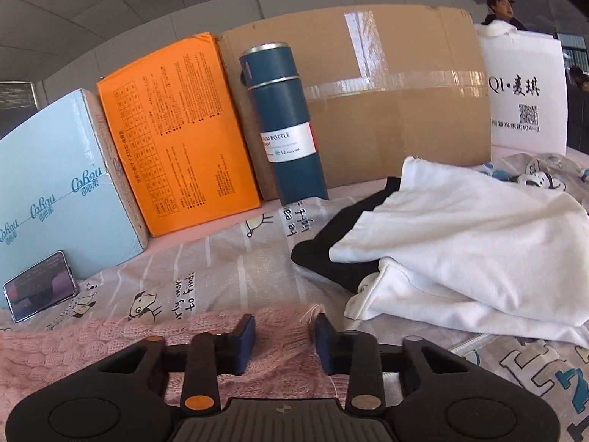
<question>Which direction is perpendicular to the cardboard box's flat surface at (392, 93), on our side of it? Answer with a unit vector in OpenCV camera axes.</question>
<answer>[0.01, 0.42, -0.91]</answer>
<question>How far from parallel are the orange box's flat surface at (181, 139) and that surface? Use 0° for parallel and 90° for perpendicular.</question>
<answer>4°</answer>
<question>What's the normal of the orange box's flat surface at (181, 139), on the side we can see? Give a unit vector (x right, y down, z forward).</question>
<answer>[0.07, 0.39, -0.92]</answer>
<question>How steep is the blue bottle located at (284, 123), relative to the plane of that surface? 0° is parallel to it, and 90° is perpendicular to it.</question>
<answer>2°</answer>
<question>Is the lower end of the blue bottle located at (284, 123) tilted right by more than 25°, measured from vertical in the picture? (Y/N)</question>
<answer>N</answer>
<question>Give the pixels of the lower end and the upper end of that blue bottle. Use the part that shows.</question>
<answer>(305, 204) and (261, 44)</answer>
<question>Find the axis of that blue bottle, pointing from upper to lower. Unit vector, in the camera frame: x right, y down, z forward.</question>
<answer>[0.23, 0.88, 0.42]</answer>
